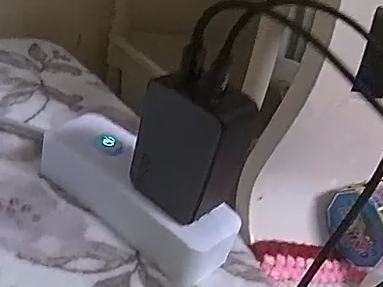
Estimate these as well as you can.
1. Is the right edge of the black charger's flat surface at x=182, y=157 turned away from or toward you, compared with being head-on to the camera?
toward
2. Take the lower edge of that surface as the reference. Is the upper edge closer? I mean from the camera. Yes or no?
yes
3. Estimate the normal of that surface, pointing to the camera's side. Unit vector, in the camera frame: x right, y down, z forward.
x=-0.52, y=0.33, z=-0.79
